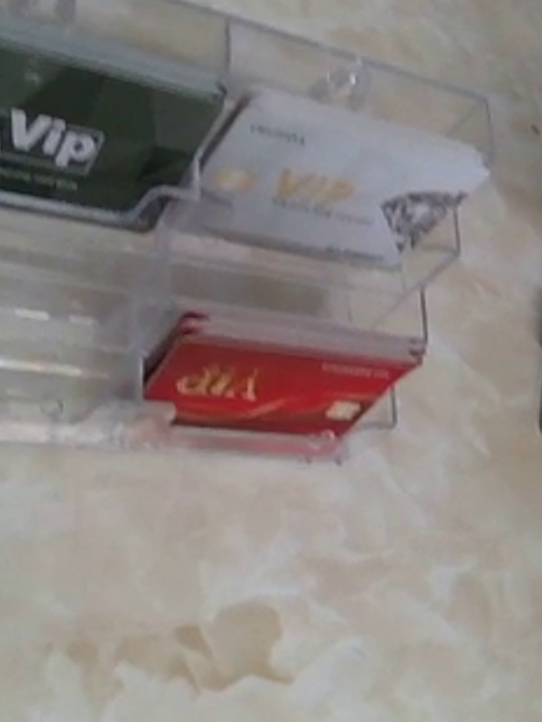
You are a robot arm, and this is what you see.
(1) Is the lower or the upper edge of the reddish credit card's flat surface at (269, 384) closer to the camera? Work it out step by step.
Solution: Normal (right, down, forward): (0.25, 0.77, -0.58)
Result: Upper
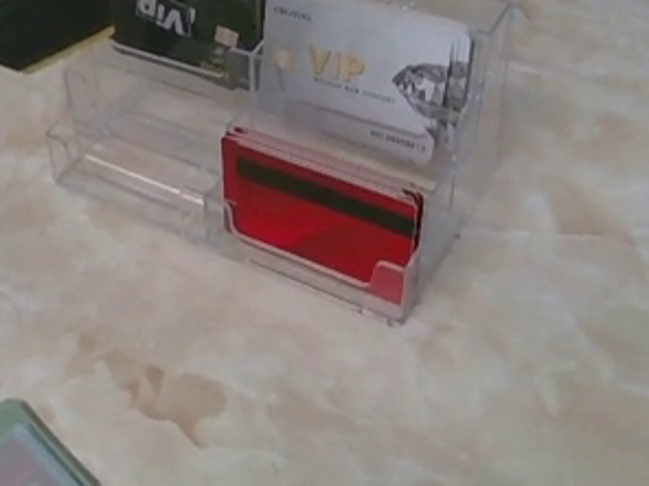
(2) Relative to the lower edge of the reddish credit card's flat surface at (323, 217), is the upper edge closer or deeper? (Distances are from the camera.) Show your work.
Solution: Normal (right, down, forward): (-0.47, 0.51, -0.72)
Result: Closer
